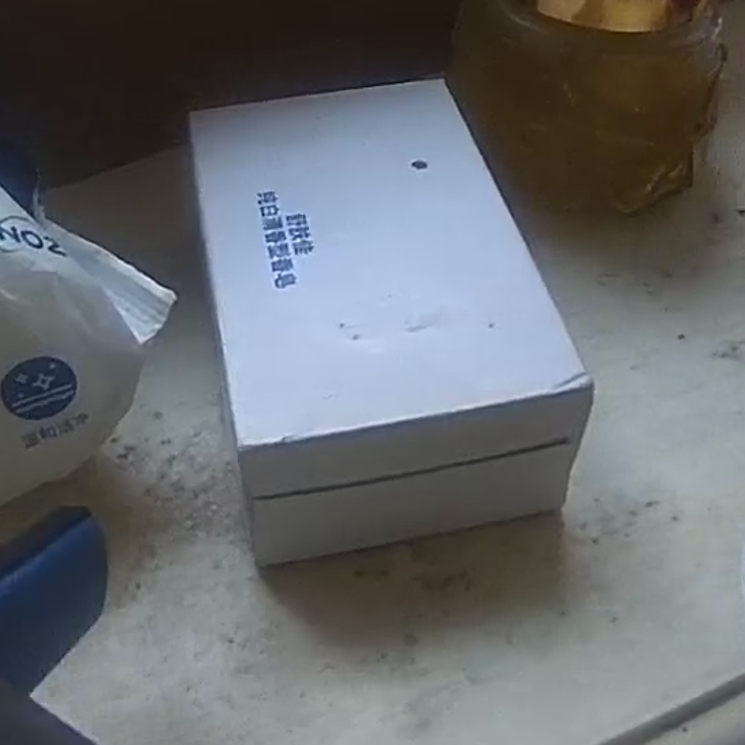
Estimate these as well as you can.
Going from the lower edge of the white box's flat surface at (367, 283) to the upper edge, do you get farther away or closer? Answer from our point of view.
Farther away
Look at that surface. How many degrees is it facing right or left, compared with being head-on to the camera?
0 degrees
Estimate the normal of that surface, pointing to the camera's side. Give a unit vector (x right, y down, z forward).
(0.00, -0.66, -0.75)
